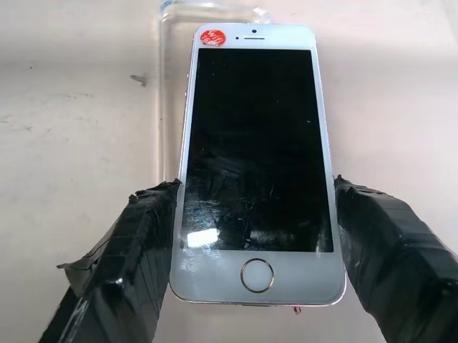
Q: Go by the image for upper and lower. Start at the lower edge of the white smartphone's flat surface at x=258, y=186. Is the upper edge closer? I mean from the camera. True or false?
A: False.
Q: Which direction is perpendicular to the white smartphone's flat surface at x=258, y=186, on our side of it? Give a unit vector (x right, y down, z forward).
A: x=0.00, y=-0.39, z=-0.92
